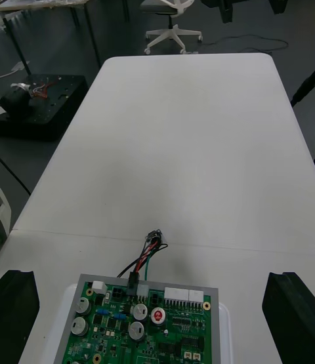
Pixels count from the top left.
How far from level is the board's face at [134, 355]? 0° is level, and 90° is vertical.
5°
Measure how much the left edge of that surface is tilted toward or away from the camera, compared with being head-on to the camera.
10° away
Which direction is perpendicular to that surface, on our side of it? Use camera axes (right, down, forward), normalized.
(-0.11, -0.54, -0.83)
